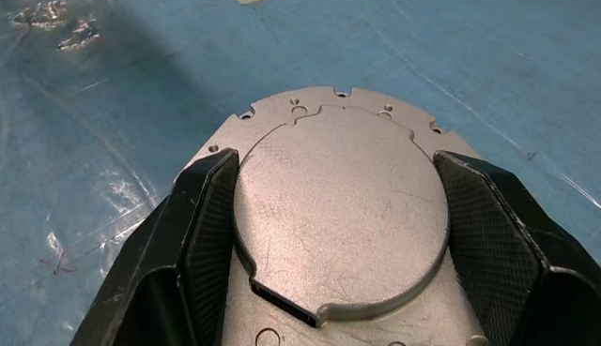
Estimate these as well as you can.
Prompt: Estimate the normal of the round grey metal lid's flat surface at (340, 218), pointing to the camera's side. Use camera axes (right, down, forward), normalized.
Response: (0.01, -0.58, -0.81)

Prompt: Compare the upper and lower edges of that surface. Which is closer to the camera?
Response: The lower edge

